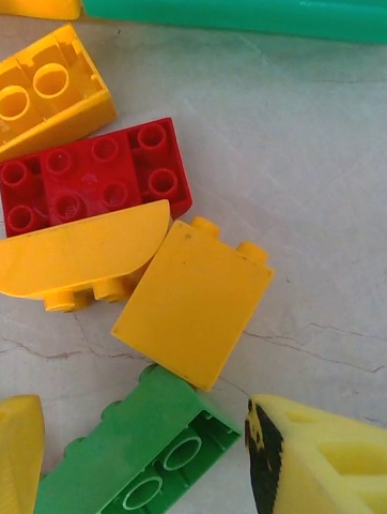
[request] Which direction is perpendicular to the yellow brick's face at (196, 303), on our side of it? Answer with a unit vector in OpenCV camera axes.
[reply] x=0.01, y=-0.19, z=-0.98
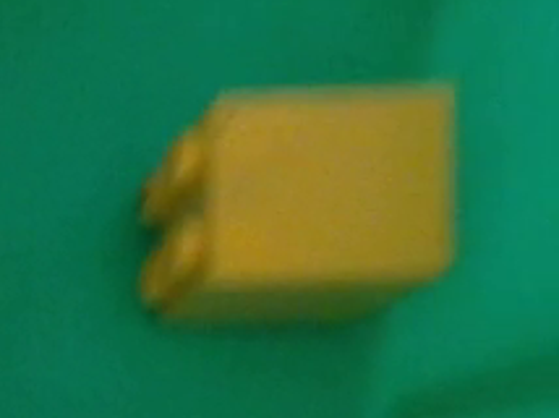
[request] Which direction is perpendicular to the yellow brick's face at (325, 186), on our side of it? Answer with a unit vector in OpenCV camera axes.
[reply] x=0.35, y=-0.30, z=-0.89
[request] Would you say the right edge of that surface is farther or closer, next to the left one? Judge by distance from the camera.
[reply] farther
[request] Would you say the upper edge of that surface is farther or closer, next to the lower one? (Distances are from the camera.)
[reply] farther
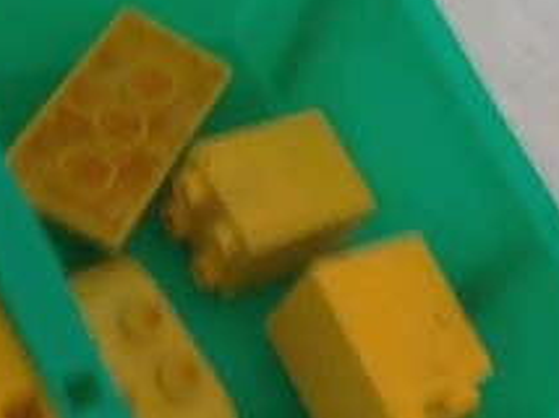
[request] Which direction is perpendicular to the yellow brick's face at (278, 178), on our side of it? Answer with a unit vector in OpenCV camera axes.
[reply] x=0.28, y=-0.47, z=-0.84
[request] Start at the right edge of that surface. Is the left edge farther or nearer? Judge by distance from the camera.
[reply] nearer
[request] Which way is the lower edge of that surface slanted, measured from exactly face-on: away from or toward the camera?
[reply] toward the camera
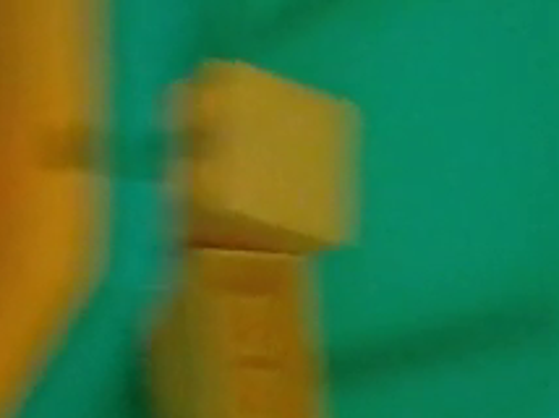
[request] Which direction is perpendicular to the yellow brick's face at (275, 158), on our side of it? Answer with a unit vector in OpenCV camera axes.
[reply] x=0.74, y=-0.29, z=-0.61
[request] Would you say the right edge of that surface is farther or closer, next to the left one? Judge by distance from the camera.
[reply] farther
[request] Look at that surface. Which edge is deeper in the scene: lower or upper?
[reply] the upper edge
